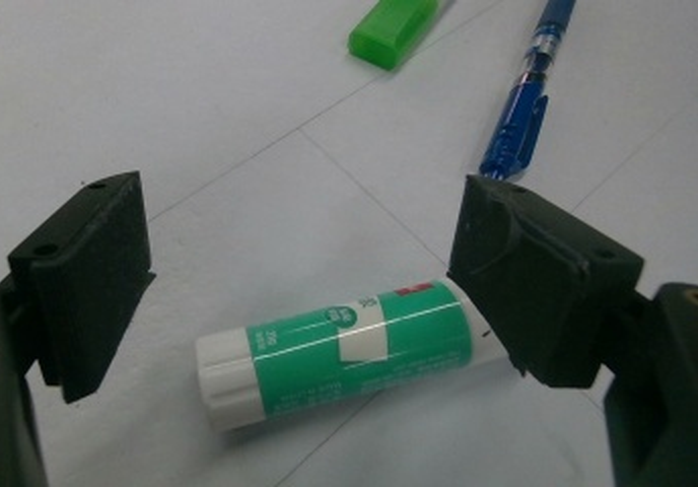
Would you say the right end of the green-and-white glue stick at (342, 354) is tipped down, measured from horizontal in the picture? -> no
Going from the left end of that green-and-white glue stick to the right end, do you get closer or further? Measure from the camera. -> further
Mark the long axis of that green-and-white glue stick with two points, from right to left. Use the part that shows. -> (491, 314) and (201, 390)
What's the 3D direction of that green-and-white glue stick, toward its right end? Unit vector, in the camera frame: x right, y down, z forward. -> (0.94, -0.23, 0.26)
